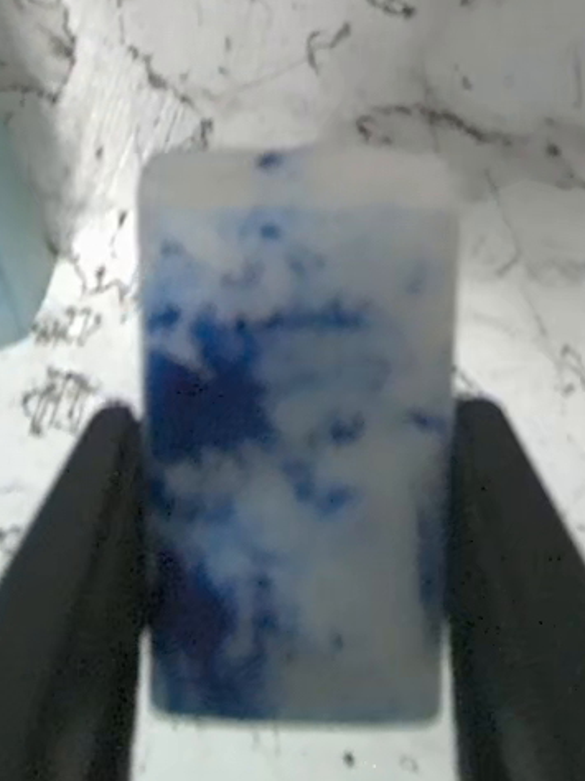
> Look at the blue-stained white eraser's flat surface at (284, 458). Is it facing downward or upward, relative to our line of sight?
Down
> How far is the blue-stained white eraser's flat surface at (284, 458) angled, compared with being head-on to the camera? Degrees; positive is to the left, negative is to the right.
-1
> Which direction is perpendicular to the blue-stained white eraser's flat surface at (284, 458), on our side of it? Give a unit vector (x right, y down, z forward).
[0.02, 0.50, -0.87]
